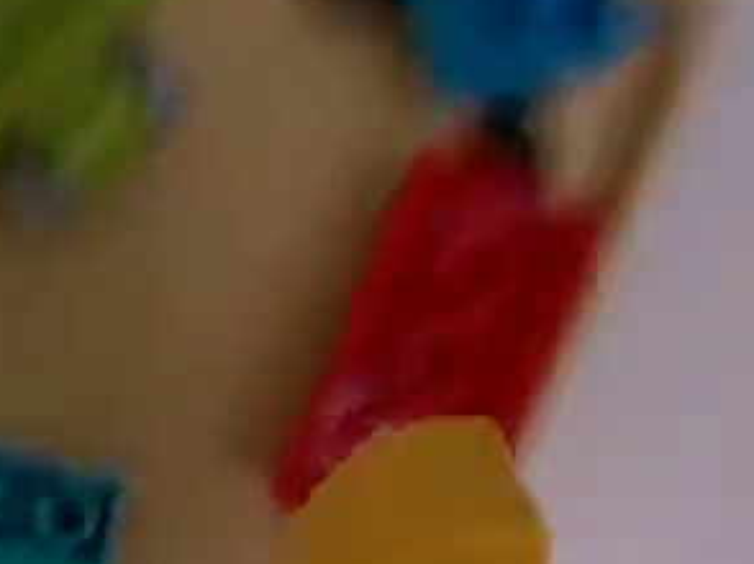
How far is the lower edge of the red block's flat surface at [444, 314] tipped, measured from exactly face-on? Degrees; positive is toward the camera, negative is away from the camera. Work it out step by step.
Normal (right, down, forward): x=0.19, y=-0.08, z=-0.98
Result: 3
